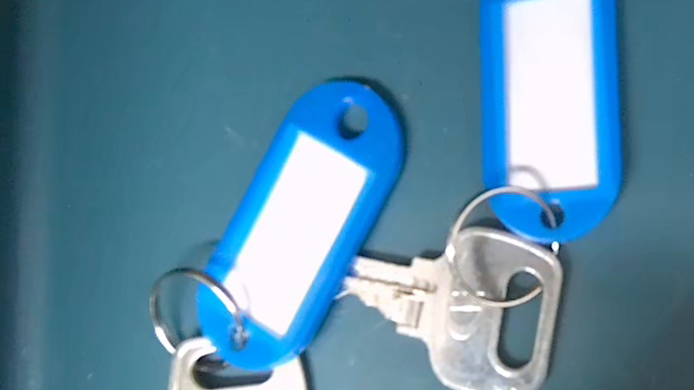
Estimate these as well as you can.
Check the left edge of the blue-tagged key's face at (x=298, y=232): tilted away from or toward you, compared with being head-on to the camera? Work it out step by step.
Normal (right, down, forward): [-0.37, -0.10, -0.92]
Result: Away.
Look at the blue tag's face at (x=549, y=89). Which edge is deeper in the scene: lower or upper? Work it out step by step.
Normal (right, down, forward): [-0.43, -0.13, -0.89]
Result: Upper.
